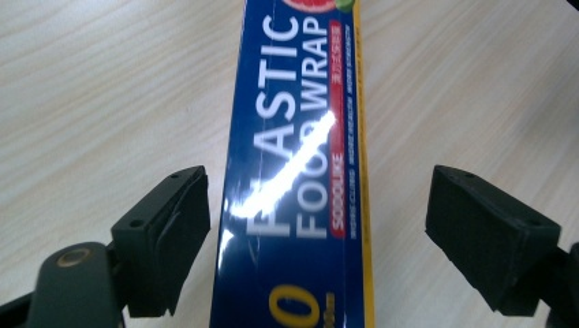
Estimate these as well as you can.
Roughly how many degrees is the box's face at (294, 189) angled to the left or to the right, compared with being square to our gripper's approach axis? 7 deg to the right
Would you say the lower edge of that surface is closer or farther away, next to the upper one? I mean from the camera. closer
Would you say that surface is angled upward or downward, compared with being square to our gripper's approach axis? upward
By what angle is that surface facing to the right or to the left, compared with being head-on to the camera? 6 deg to the right
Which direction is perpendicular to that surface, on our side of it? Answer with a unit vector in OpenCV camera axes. [0.10, -0.30, -0.95]
